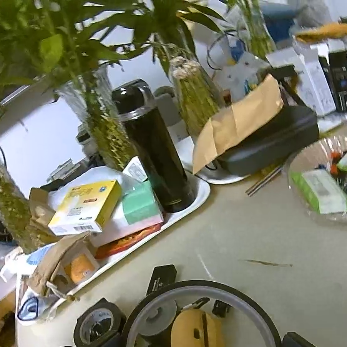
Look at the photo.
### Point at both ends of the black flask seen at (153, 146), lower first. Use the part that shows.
(180, 211) and (127, 83)

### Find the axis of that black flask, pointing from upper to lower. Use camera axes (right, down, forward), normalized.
x=0.33, y=0.85, z=0.42

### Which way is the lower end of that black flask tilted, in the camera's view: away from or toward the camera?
away

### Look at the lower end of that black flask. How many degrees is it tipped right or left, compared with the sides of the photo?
right by 22 deg

